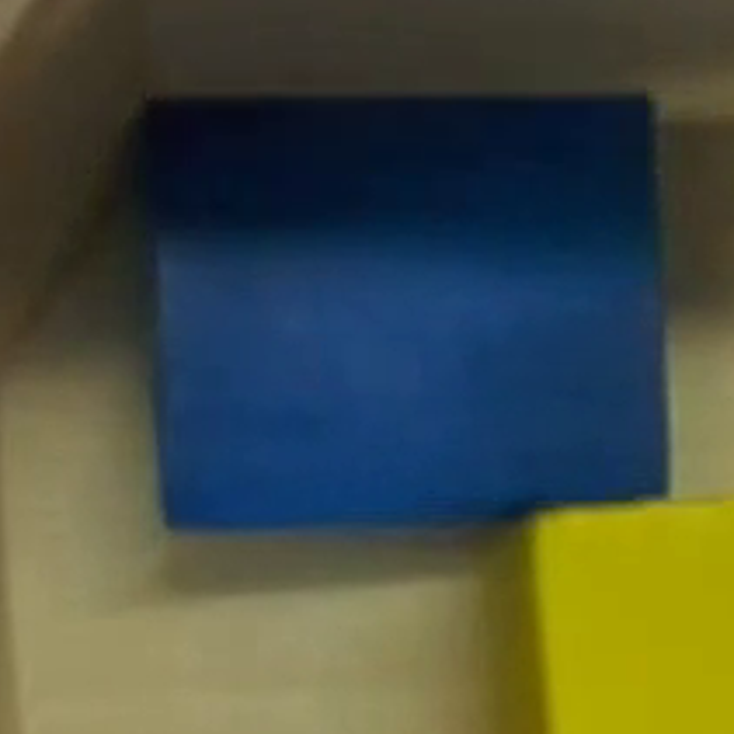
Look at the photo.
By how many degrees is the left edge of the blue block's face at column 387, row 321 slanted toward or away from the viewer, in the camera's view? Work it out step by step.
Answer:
Normal (right, down, forward): (0.04, -0.03, -1.00)
Result: Toward by 2°
